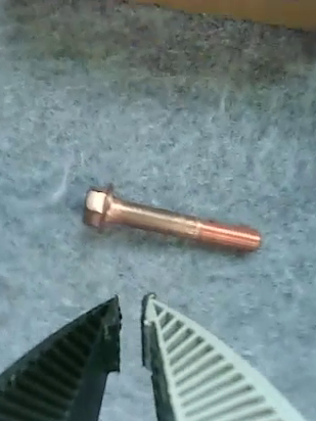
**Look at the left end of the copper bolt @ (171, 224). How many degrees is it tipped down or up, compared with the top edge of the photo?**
13° up

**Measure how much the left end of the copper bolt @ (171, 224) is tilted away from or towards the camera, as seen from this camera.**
7° towards the camera

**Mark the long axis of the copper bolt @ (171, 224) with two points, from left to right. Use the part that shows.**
(84, 203) and (260, 244)

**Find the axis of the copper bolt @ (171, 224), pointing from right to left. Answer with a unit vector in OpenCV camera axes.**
[-0.97, -0.23, -0.08]

